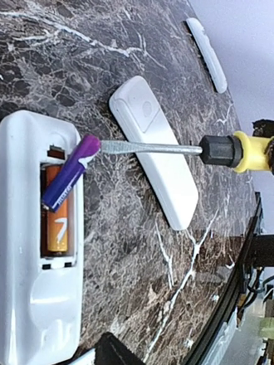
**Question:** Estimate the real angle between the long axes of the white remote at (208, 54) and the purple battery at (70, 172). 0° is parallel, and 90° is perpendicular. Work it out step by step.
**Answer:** Ends: lower (224, 92); upper (190, 17)
Axis, upper to lower (right, down, forward): x=0.31, y=0.93, z=0.21
Other ends: upper (94, 136); lower (46, 208)
Other axis, lower to upper: x=0.48, y=-0.80, z=0.37
Result: 59°

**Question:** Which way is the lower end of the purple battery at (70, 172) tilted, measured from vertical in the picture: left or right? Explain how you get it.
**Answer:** Ends: lower (46, 208); upper (94, 136)
Result: left

